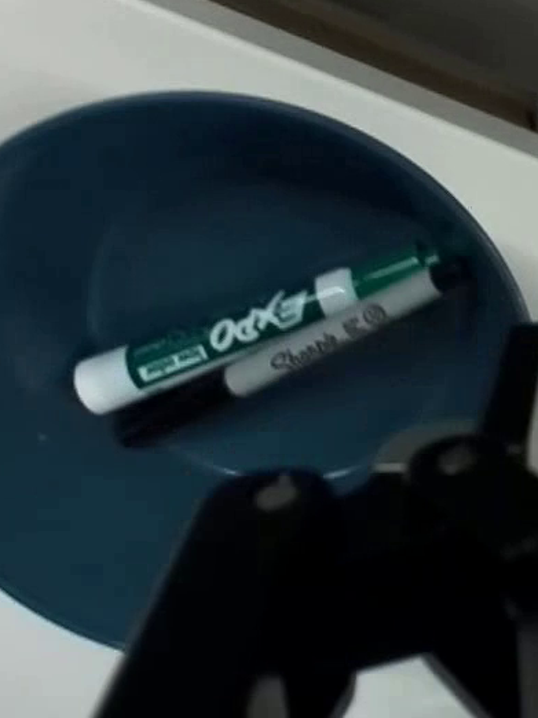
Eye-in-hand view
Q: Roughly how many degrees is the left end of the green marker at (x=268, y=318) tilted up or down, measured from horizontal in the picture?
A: 22° down.
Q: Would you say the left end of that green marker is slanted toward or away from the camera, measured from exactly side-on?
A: Away from the camera.
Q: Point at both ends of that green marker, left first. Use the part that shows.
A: (x=78, y=396) and (x=435, y=249)
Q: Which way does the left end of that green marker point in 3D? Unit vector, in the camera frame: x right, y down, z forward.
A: x=-0.86, y=0.36, z=0.37
